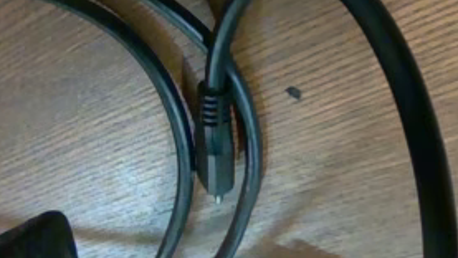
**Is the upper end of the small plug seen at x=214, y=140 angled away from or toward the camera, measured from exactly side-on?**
Toward

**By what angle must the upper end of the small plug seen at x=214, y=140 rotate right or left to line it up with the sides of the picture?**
Turn it 3 deg right

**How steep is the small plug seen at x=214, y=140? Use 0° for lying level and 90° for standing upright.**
2 deg

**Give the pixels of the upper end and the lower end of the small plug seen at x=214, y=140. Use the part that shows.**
x=211, y=82 and x=217, y=201

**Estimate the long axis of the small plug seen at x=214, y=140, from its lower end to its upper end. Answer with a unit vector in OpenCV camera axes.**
x=-0.04, y=-0.82, z=-0.57

